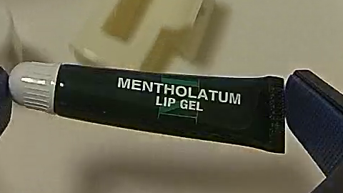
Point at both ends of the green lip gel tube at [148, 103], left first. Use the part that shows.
[8, 81] and [288, 119]
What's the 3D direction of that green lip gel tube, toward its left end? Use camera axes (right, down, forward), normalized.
x=-0.99, y=-0.13, z=-0.08
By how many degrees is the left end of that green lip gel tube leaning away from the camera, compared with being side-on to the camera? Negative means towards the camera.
-2
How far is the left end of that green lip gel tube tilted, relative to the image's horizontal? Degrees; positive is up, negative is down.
8
